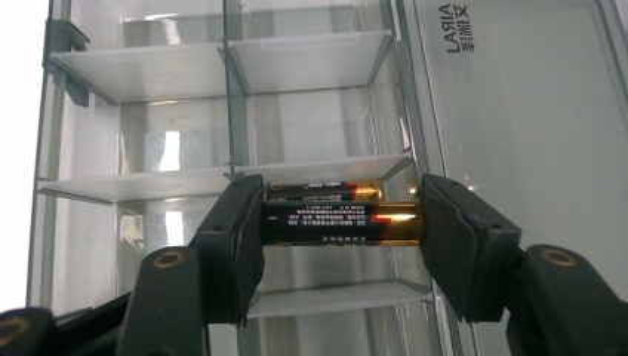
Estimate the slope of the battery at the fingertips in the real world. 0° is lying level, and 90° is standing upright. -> 4°
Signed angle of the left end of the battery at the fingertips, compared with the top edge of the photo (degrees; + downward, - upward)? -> -1
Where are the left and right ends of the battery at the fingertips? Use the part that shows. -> (261,223) and (423,225)
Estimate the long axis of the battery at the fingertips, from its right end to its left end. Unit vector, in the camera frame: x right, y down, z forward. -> [-1.00, 0.00, 0.05]
